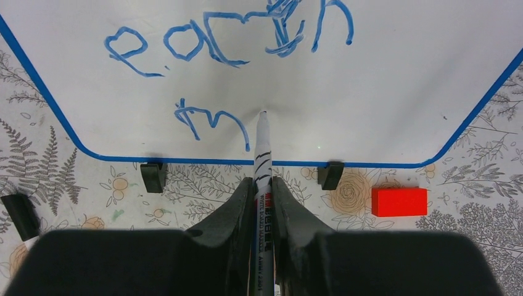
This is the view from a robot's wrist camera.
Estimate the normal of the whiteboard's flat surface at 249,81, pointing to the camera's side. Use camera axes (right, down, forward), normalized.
(0.04, 0.73, -0.68)

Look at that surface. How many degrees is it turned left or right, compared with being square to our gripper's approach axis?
right by 3 degrees

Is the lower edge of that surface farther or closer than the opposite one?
farther

